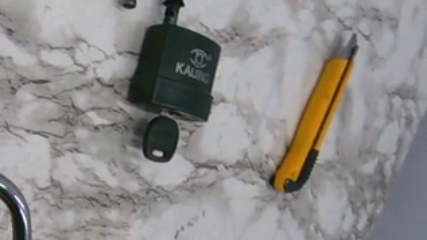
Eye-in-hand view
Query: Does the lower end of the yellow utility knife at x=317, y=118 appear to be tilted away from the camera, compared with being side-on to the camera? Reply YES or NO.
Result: NO
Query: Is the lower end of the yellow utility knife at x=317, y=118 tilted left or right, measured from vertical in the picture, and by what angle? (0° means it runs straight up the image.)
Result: 23° left.
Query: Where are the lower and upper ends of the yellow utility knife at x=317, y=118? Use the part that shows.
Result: x=285, y=193 and x=353, y=34
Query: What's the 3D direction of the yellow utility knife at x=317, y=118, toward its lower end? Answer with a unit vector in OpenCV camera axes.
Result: (-0.33, 0.90, -0.30)
